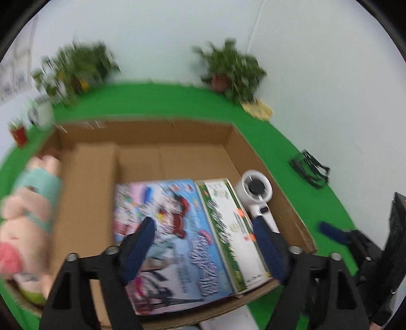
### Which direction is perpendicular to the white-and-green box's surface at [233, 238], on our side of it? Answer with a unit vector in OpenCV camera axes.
(0.19, -0.73, -0.66)

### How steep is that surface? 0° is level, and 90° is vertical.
2 degrees

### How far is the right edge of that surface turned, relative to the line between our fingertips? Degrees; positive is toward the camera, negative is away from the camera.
-10

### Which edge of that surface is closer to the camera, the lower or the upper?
Lower

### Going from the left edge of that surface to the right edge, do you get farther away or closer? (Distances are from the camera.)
Farther away

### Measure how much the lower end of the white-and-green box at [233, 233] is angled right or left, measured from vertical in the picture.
Right by 18 degrees

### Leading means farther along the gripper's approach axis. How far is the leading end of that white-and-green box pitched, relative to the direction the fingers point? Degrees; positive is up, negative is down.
33

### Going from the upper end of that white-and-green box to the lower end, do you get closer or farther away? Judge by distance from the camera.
Closer

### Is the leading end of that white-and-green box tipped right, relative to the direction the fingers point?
No

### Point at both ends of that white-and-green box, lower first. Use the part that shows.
[251, 290] and [214, 175]

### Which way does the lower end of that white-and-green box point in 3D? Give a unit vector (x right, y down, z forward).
(0.20, 0.69, -0.70)

